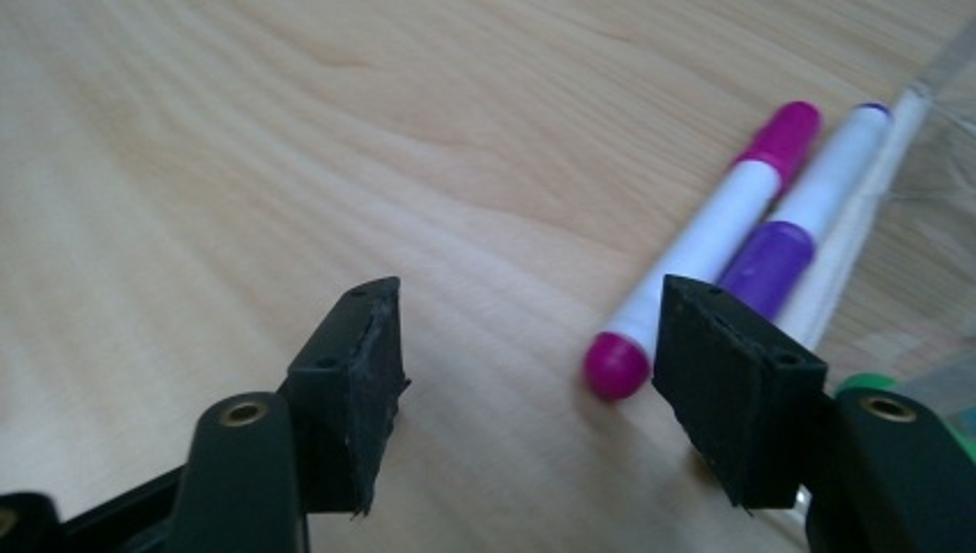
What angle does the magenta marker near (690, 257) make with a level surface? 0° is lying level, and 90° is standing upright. 0°
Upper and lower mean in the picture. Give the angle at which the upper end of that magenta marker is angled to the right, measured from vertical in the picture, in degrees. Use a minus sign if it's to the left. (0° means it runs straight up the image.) 39
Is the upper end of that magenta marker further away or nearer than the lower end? further away
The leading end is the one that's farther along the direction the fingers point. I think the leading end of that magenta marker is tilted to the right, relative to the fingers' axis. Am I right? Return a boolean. true
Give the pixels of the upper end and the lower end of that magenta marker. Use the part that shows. (814, 107) and (586, 384)
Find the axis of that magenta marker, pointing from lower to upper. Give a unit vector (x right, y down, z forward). [0.66, -0.58, 0.48]
